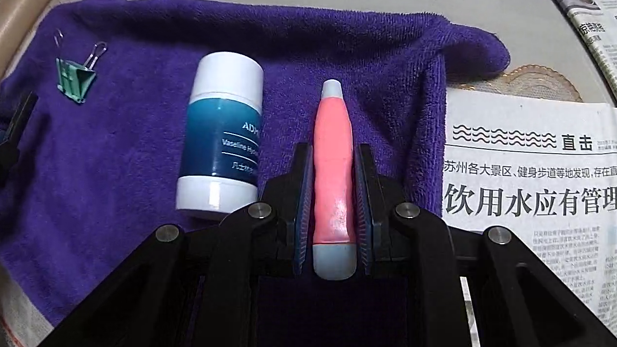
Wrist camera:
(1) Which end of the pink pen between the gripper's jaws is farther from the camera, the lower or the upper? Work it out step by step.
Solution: Ends: upper (331, 79); lower (335, 280)
Axis, lower to upper (right, down, forward): x=0.02, y=-0.96, z=0.28
Result: Upper.
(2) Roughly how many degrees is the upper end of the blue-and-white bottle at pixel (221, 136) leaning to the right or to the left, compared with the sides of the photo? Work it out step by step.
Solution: Ends: upper (232, 52); lower (216, 220)
Result: Right by 6 deg.
